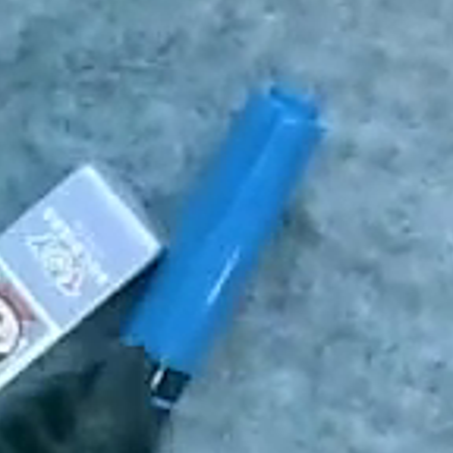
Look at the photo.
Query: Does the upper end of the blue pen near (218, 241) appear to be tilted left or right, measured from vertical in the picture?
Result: Right
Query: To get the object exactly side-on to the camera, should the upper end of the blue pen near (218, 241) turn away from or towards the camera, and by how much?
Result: 0 degrees
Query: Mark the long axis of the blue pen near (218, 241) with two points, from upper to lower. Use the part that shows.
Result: (298, 89) and (136, 397)
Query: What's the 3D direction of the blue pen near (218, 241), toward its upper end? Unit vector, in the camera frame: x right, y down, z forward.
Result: (0.47, -0.88, 0.02)
